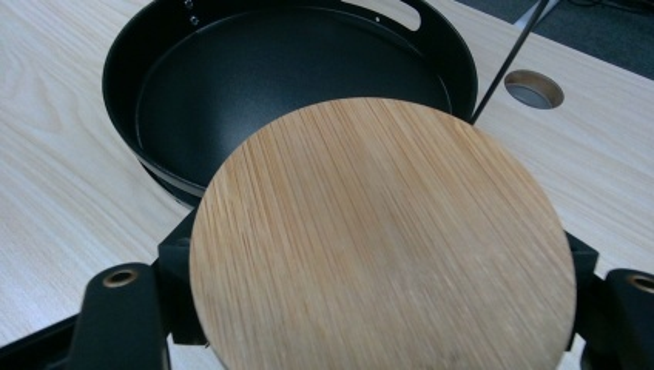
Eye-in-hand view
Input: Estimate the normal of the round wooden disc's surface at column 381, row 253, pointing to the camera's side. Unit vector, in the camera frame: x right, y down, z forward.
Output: (0.00, -0.52, -0.85)
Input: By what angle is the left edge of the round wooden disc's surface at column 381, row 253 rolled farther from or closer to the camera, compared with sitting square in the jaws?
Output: 0°
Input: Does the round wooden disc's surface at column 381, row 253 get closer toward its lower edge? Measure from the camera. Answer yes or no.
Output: Yes
